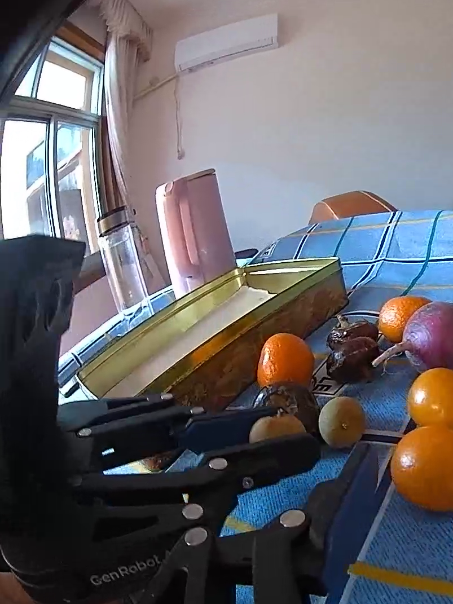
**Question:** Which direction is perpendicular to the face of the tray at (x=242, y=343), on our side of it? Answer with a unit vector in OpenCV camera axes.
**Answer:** x=0.58, y=-0.01, z=-0.81

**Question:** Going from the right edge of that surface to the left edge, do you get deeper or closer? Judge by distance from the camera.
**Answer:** Closer

